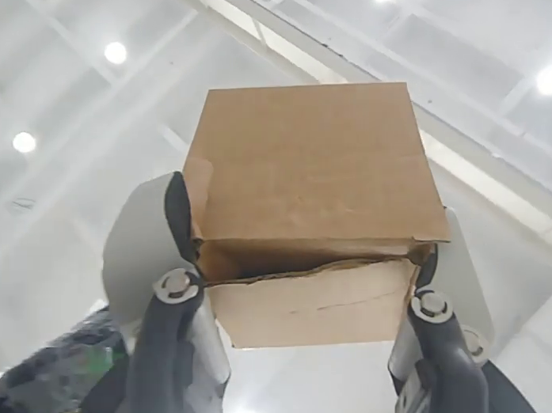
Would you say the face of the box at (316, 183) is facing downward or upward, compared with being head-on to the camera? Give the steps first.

Normal (right, down, forward): x=-0.08, y=-0.61, z=-0.79
Result: Up.

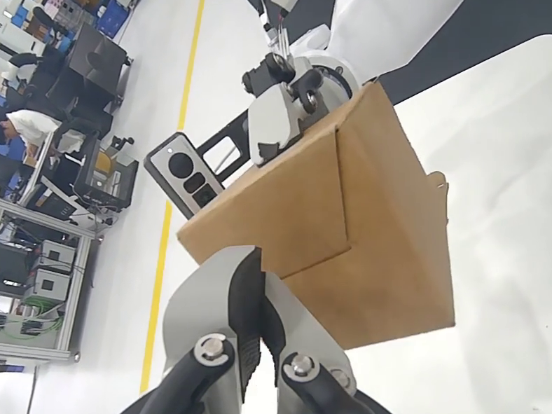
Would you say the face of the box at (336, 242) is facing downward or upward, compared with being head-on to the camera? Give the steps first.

Normal (right, down, forward): x=-0.28, y=0.32, z=-0.91
Result: Down.

